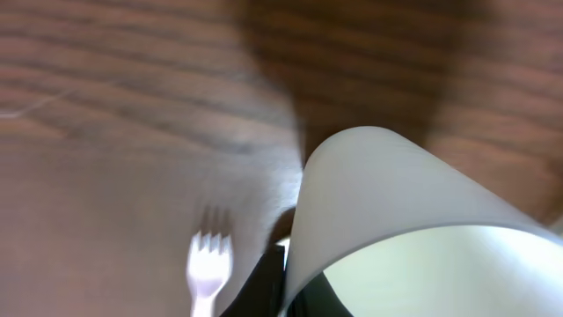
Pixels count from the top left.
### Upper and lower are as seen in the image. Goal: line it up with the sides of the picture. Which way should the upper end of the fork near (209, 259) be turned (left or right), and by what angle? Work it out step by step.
Ends: upper (216, 208); lower (202, 316)
Result: Turn it 8 deg left.

